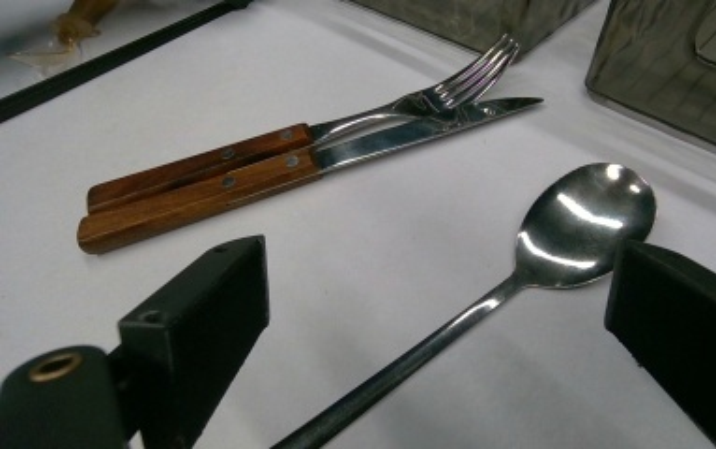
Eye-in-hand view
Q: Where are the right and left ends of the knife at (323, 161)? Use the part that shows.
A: (540, 94) and (77, 239)
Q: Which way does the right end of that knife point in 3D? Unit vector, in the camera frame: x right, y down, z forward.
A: (0.94, -0.32, 0.08)
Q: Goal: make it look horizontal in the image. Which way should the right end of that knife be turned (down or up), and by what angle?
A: turn it 17° down
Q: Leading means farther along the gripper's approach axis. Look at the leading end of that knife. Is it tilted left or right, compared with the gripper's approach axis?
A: right
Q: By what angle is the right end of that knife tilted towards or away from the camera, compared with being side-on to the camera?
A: 4° away
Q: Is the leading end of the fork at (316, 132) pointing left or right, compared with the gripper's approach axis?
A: right
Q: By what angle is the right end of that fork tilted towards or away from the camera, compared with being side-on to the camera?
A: 5° away
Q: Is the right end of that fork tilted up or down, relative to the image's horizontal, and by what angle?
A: 16° up
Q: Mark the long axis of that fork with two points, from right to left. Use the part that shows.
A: (524, 73) and (83, 201)
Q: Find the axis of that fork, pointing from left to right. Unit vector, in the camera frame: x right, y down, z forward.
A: (0.94, -0.32, 0.10)
